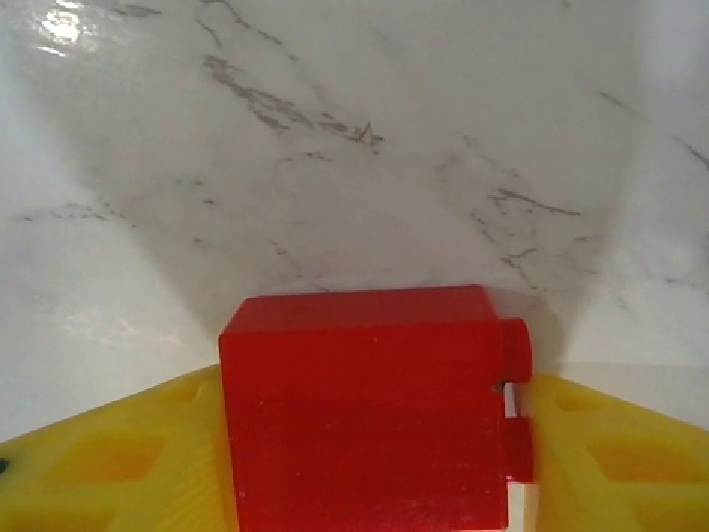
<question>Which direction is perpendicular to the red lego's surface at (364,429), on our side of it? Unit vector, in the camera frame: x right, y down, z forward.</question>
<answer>[-0.05, 0.24, -0.97]</answer>
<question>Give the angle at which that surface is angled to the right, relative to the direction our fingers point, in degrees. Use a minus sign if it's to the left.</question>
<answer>0</answer>
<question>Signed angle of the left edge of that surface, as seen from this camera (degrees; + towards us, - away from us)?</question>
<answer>-2</answer>
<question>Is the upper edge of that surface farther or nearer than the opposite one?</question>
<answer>Nearer</answer>
